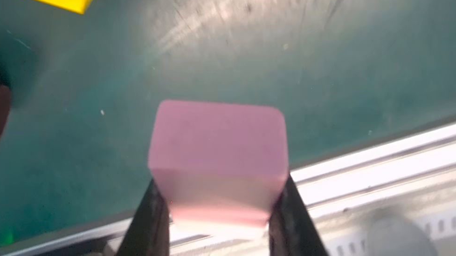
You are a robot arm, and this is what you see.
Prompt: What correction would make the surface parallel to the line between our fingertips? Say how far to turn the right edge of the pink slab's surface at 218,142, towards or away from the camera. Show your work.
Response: Normal (right, down, forward): [0.04, -0.33, -0.94]
Line between the fingertips: [1.00, -0.02, 0.06]
Result: turn it away from the camera by 1 deg

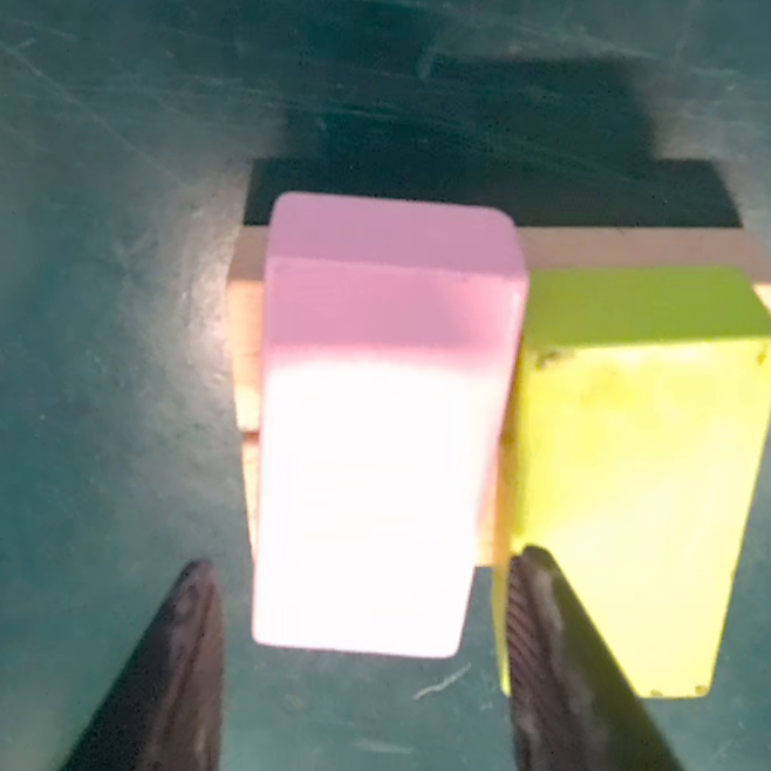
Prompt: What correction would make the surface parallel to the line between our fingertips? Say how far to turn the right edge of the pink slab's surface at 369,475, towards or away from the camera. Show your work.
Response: Normal (right, down, forward): [0.01, 0.64, -0.77]
Line between the fingertips: [1.00, -0.01, 0.05]
Result: turn it away from the camera by 2 deg

